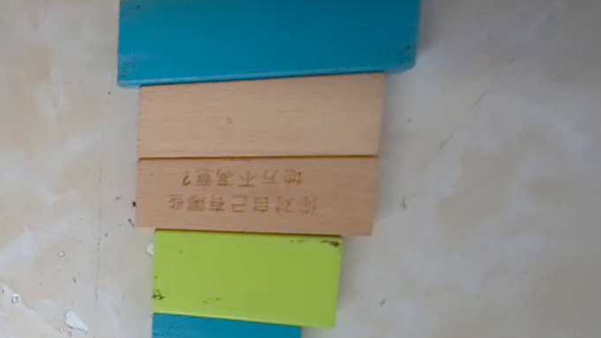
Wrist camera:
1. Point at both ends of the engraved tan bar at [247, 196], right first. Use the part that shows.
[377, 202] and [136, 192]
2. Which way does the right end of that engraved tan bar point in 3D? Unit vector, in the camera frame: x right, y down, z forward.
x=0.99, y=0.07, z=0.11
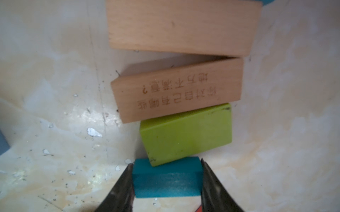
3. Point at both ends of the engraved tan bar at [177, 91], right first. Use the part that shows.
[246, 75] and [115, 104]
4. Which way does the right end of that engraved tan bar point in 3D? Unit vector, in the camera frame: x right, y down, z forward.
x=0.98, y=-0.20, z=0.07
